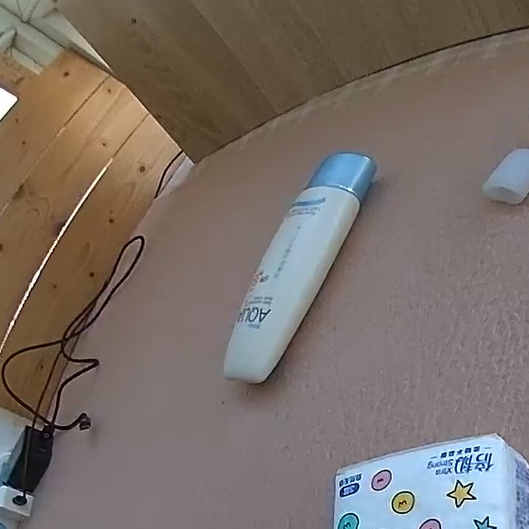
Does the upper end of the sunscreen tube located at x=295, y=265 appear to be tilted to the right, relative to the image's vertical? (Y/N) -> Y
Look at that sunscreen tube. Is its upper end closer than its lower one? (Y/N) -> N
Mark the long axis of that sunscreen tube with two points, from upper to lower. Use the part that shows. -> x=358, y=151 and x=241, y=384
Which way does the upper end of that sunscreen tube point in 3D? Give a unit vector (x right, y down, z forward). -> (0.41, -0.85, 0.34)
